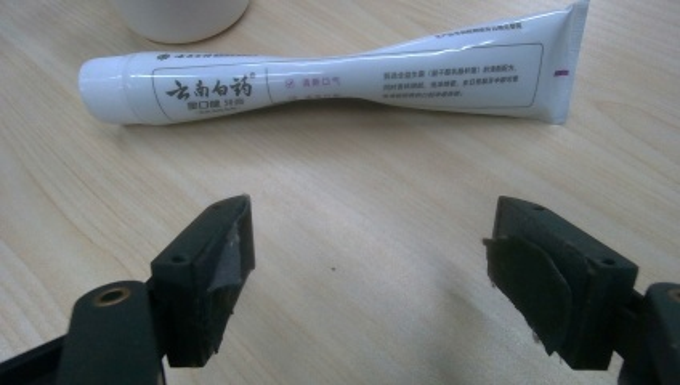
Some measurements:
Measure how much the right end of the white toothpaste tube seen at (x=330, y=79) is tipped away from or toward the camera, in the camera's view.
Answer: 2 degrees toward
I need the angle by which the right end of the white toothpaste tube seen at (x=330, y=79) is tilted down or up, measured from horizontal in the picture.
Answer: 4 degrees up
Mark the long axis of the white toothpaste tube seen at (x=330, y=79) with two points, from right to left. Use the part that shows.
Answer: (x=579, y=64) and (x=82, y=96)
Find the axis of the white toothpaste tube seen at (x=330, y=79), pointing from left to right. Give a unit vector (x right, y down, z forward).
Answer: (1.00, -0.06, -0.02)
